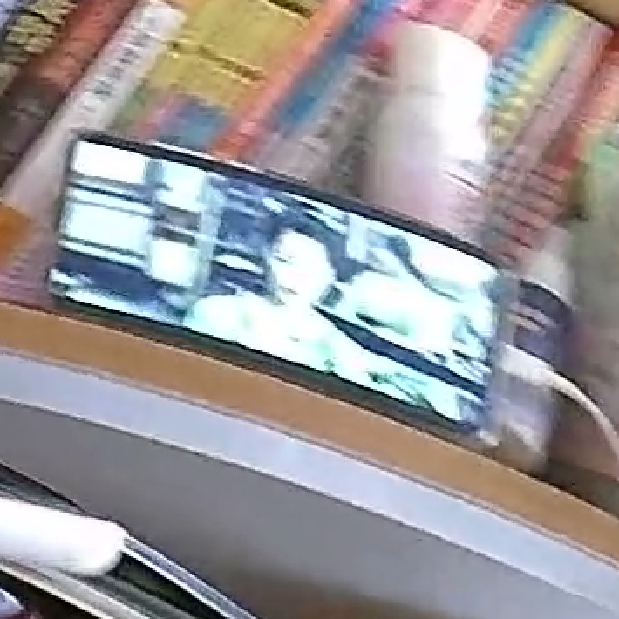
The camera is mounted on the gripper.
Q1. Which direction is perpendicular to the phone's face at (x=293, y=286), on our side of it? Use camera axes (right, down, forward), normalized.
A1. (0.15, -0.31, -0.94)

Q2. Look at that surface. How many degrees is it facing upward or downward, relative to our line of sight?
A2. 19 degrees upward

